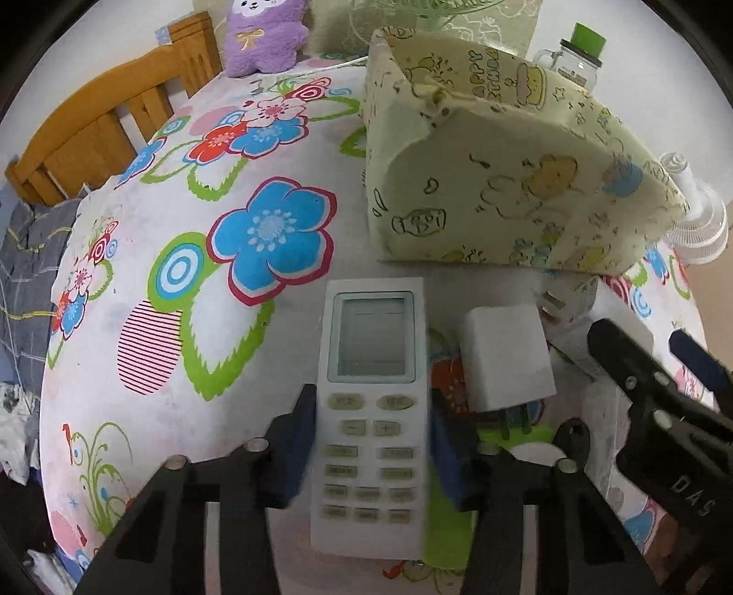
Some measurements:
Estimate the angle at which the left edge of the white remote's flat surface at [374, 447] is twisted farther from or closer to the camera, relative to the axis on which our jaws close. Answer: 7° farther from the camera
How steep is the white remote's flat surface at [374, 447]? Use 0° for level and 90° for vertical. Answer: 10°
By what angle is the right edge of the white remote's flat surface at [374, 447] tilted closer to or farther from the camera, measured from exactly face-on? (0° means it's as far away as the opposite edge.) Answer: 6° closer to the camera
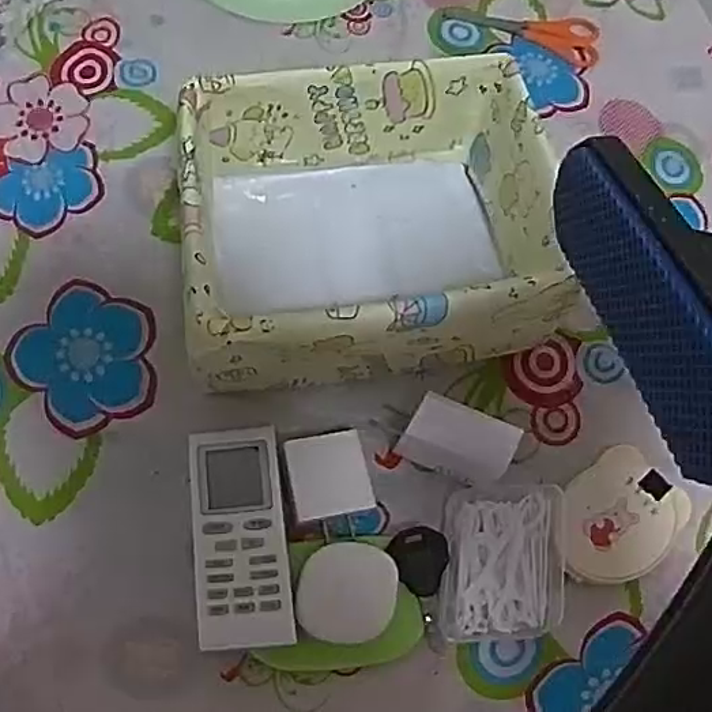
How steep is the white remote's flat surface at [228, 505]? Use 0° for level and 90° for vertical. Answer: 11°
